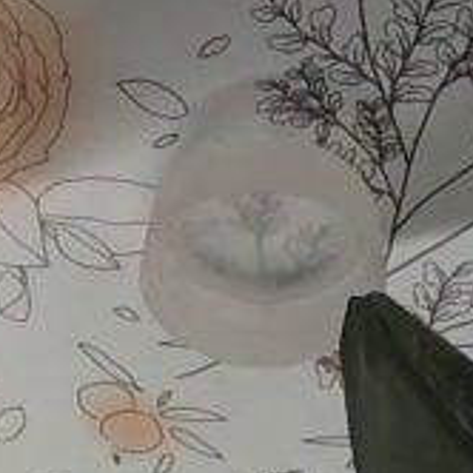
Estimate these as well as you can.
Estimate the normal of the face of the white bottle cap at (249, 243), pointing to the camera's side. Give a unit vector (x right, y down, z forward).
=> (-0.08, 0.61, -0.79)
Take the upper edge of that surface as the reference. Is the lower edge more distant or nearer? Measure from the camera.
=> More distant.
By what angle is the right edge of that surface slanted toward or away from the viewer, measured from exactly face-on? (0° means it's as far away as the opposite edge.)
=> Toward by 6°.
